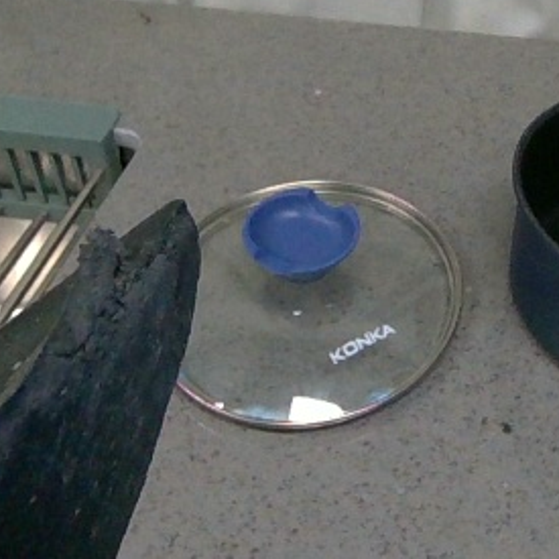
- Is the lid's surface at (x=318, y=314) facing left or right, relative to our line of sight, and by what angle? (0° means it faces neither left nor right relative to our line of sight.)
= 4 deg left
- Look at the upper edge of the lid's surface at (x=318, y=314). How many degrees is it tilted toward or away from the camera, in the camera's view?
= 41 deg away
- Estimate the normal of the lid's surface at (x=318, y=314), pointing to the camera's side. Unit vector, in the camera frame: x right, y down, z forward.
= [-0.08, -0.68, -0.72]
